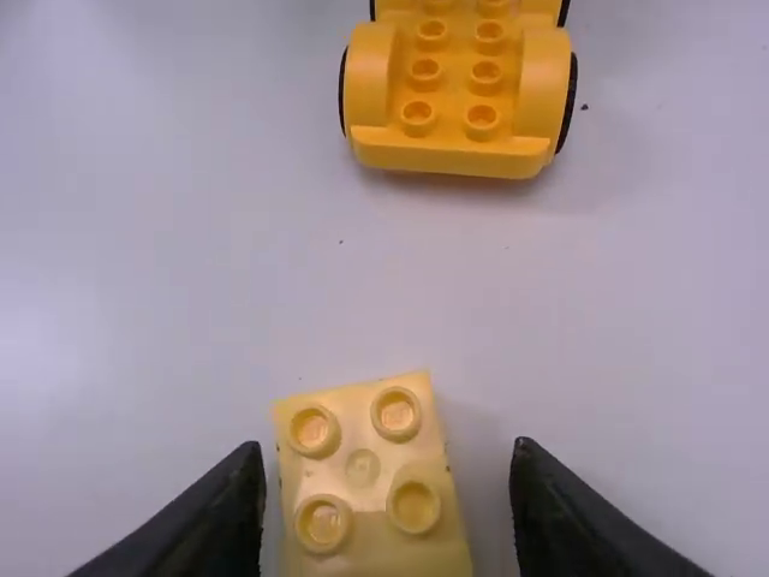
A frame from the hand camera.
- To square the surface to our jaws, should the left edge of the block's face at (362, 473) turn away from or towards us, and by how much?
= turn it towards us by 2 degrees
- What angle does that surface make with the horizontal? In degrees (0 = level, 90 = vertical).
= 4 degrees
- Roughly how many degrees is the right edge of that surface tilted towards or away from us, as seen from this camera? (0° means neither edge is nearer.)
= towards by 5 degrees
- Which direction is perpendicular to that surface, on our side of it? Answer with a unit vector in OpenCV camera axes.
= [-0.04, -0.41, -0.91]
